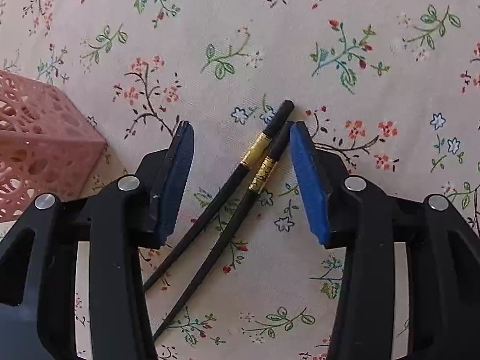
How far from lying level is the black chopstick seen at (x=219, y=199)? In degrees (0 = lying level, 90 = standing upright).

1 degree.

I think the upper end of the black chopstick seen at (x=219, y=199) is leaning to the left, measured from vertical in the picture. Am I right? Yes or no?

No.

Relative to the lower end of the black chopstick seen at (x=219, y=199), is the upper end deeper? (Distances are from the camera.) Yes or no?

No.

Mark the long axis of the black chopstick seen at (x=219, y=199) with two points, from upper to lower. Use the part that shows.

(x=291, y=101) and (x=143, y=290)

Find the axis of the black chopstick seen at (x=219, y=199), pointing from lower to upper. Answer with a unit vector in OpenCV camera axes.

x=0.57, y=-0.78, z=-0.26

